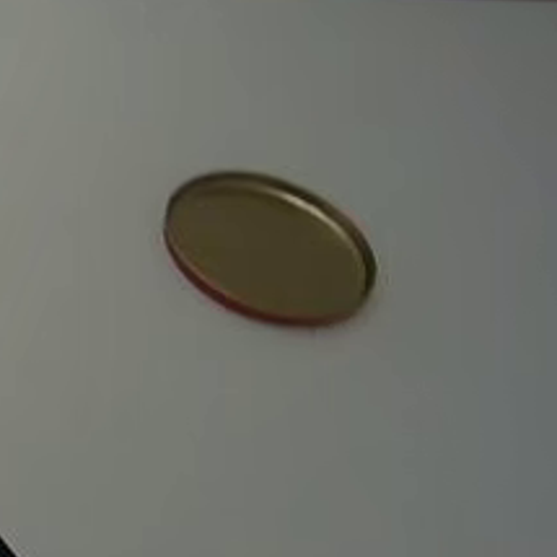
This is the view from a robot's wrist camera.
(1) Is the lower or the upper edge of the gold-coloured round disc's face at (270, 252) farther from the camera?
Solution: Upper
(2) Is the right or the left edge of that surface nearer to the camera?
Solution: Left
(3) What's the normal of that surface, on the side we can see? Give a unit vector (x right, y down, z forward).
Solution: (0.35, -0.61, -0.71)
